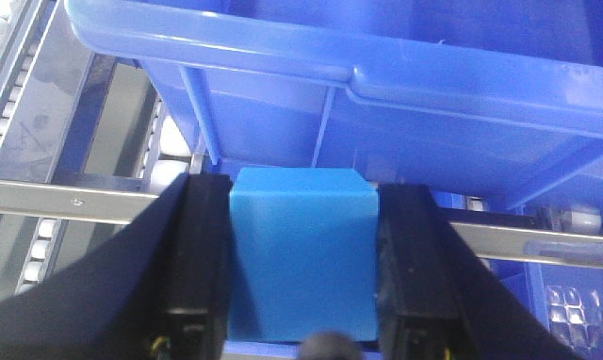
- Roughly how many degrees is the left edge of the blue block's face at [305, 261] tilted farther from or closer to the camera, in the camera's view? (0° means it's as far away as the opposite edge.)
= 6 degrees closer to the camera
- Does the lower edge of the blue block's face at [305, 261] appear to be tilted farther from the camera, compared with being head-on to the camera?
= Yep
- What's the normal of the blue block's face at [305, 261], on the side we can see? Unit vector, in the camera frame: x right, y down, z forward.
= x=0.08, y=0.34, z=-0.94
